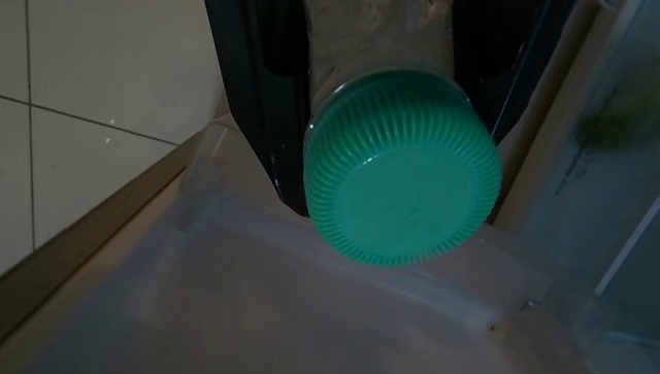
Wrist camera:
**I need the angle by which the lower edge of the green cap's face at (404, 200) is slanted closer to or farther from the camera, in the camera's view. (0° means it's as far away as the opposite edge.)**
36 degrees farther

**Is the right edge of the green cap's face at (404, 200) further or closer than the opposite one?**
further

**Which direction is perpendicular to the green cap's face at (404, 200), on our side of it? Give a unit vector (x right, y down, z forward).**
x=0.08, y=0.55, z=-0.83

